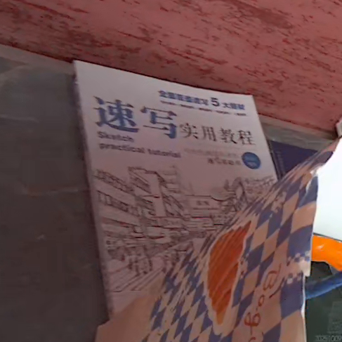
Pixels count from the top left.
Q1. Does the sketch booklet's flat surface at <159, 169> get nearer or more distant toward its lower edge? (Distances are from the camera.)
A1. nearer

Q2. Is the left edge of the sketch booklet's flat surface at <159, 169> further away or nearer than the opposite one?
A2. nearer

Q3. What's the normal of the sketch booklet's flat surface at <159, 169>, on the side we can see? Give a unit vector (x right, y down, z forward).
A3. [0.35, -0.57, -0.74]

